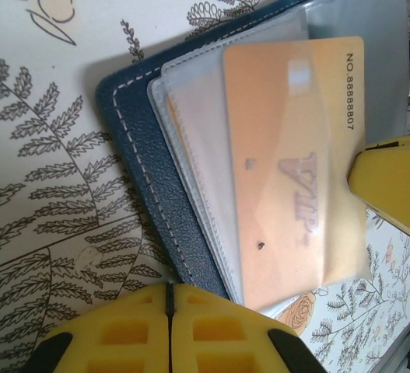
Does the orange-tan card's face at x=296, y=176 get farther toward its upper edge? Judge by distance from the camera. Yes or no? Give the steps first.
Normal (right, down, forward): [0.52, 0.20, -0.83]
Result: No
